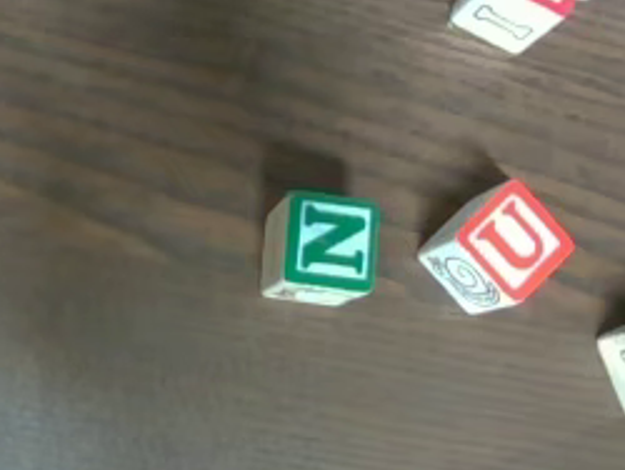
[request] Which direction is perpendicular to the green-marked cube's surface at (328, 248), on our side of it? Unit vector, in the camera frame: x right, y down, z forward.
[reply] x=0.26, y=-0.21, z=-0.94
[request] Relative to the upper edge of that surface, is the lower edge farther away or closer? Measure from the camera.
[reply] closer
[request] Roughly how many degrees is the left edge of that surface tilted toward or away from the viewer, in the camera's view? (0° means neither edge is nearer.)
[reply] toward by 17°
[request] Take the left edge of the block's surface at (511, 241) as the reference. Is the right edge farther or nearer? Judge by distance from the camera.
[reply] farther
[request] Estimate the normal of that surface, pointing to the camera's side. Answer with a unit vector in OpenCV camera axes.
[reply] x=0.26, y=-0.21, z=-0.94
